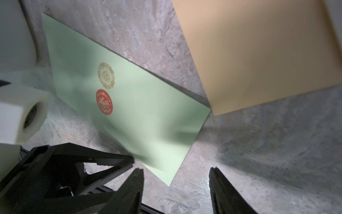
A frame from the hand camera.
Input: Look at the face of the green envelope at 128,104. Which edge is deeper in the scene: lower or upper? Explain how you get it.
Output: Normal (right, down, forward): (-0.42, 0.37, -0.83)
Result: lower
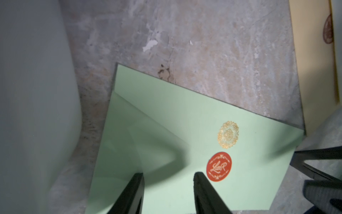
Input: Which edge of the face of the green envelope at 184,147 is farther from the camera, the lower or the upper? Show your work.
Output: Normal (right, down, forward): (0.31, 0.18, -0.93)
Result: lower
